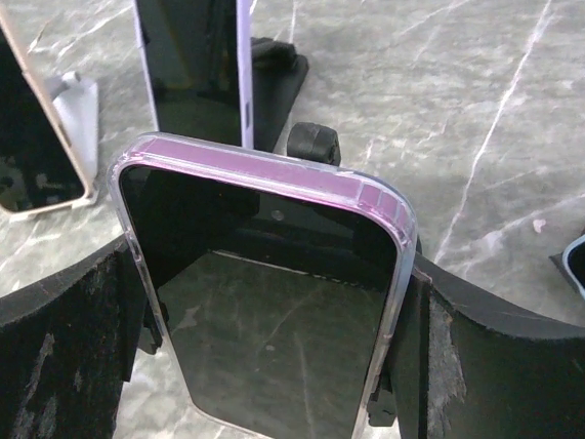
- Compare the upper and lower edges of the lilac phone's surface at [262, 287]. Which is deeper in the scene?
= lower
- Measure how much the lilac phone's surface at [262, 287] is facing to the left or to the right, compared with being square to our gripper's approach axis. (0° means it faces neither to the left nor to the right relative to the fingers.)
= 16 degrees left
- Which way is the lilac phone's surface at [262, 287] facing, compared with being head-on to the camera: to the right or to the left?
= left
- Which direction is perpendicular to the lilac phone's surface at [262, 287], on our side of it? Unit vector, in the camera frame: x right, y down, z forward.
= (-0.26, 0.66, -0.70)
